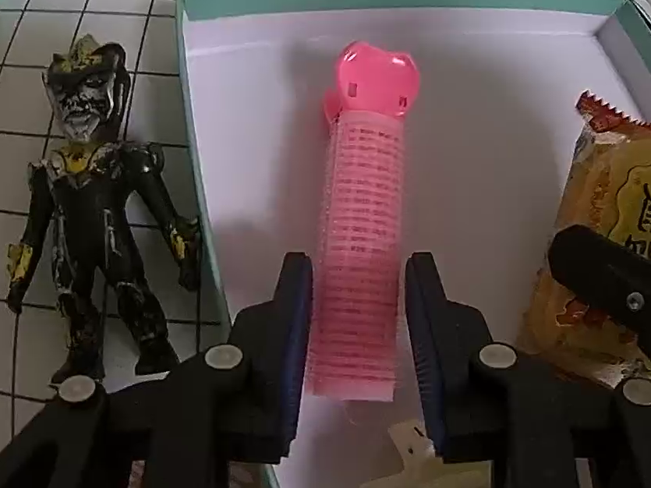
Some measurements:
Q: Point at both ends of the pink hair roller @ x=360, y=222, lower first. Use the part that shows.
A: x=346, y=401 and x=373, y=43
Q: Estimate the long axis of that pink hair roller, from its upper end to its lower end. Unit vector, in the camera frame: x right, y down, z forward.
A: [-0.10, 0.97, -0.22]
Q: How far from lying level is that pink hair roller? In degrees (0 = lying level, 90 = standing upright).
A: 5°
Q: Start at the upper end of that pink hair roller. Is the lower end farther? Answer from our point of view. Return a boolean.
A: False
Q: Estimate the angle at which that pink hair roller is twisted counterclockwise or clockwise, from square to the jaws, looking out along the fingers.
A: CW by 6°
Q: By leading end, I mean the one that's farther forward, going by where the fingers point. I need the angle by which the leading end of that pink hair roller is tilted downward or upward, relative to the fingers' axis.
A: Up by 50°
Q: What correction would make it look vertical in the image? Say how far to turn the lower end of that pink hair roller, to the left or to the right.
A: Turn it right by 4°
